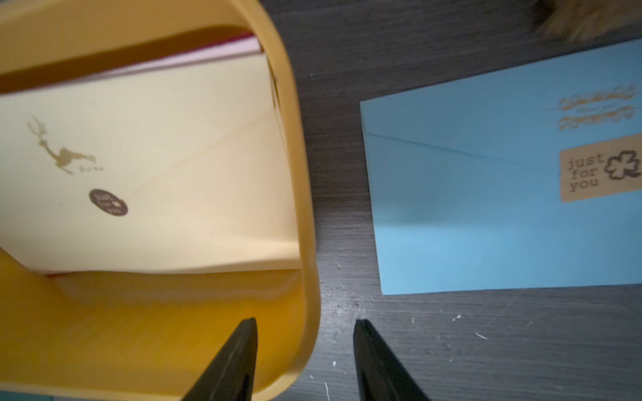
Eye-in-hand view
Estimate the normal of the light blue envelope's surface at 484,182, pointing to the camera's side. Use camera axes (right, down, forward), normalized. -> (-0.14, 0.18, -0.97)
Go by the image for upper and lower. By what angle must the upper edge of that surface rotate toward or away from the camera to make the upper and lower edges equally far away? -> turn it 8° away from the camera
